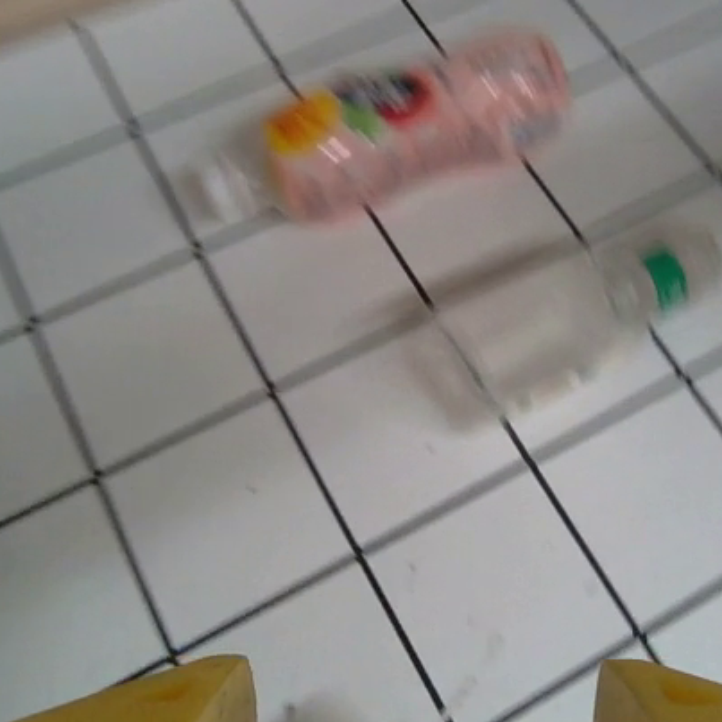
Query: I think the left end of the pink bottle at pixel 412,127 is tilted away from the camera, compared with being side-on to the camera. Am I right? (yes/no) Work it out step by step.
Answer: Ends: left 266,179; right 565,72
Axis, right to left (right, down, forward): (-0.90, 0.39, -0.18)
Result: no
